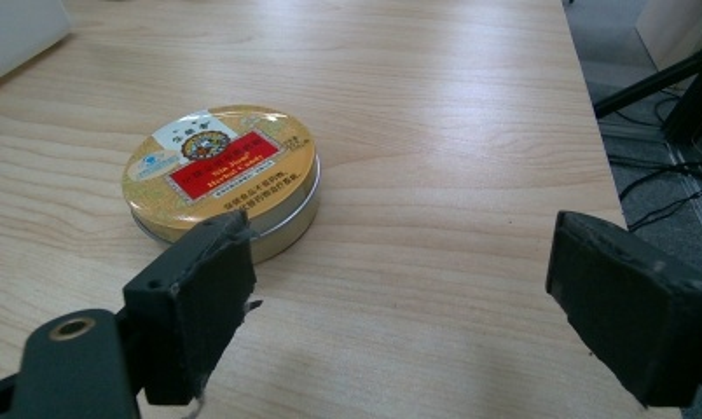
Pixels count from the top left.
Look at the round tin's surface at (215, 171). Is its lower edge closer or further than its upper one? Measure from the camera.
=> Closer.
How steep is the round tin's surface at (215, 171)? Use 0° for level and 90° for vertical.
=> 1°.
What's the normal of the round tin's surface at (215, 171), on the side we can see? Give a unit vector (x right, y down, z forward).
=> x=-0.04, y=-0.67, z=-0.75
